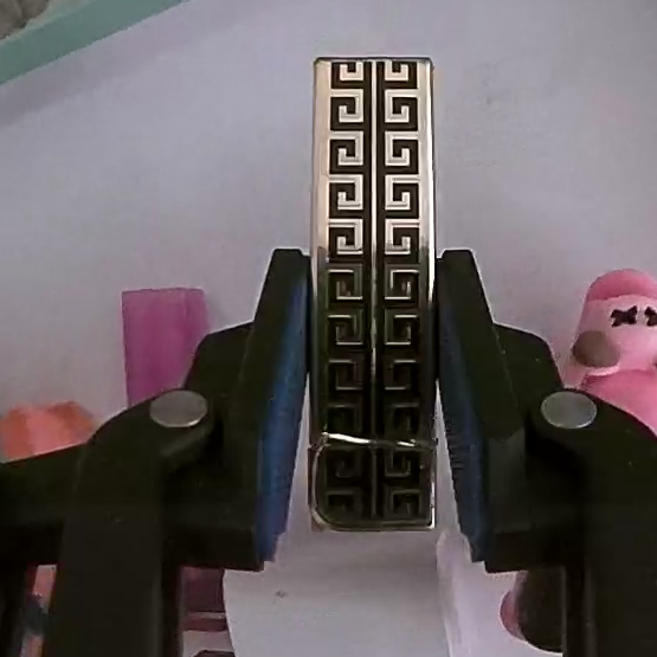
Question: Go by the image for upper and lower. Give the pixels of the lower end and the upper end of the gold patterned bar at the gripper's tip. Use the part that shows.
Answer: [376, 529] and [370, 57]

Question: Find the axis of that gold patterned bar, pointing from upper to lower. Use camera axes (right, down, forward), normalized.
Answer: x=0.00, y=1.00, z=0.02

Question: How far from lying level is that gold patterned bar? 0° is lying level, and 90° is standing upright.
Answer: 1 deg.

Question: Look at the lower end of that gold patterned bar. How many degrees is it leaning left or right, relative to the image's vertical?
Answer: Right by 1 deg.

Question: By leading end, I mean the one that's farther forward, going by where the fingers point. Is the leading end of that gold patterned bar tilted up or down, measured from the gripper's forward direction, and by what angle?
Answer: Up by 57 deg.

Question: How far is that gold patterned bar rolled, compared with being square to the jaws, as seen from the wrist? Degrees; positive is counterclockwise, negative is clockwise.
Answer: 1

